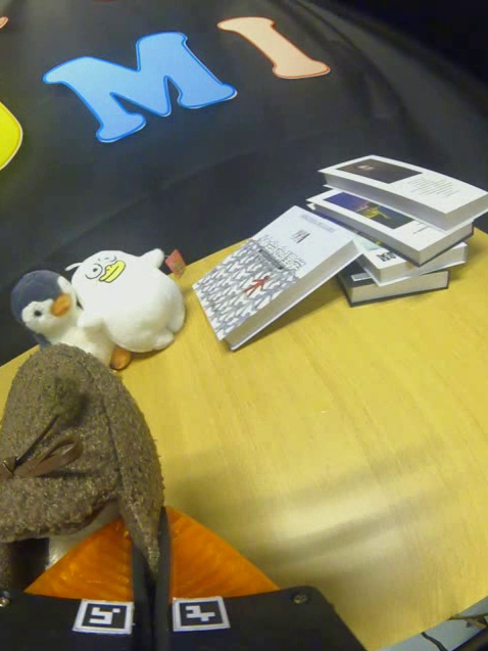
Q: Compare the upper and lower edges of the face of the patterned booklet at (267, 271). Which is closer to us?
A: the lower edge
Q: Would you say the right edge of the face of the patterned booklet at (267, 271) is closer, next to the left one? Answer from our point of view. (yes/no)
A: yes
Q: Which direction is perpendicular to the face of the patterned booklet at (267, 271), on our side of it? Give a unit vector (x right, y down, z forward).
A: x=-0.55, y=-0.53, z=-0.64
